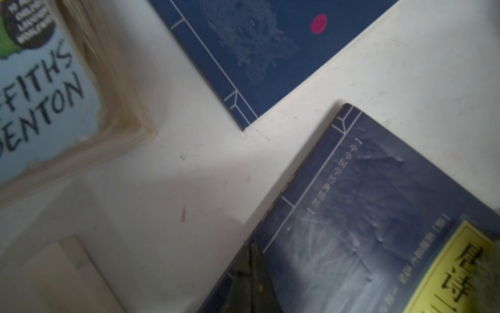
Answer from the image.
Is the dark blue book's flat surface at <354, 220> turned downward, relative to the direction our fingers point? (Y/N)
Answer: N
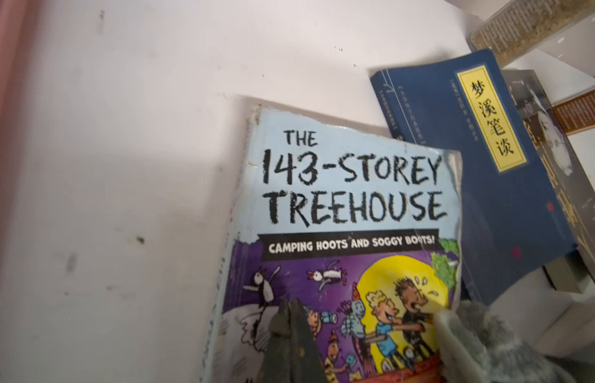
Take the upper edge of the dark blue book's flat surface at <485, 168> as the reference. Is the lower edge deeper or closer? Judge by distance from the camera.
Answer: closer
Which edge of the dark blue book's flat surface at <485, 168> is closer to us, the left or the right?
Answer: left
